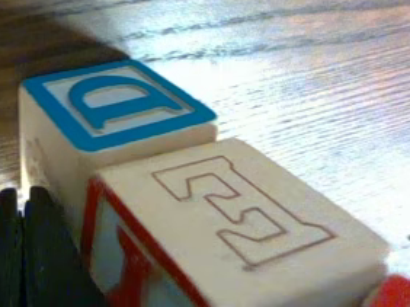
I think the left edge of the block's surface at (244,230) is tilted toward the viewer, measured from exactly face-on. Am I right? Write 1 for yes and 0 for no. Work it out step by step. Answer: Normal (right, down, forward): [0.19, -0.80, -0.58]
Result: 1
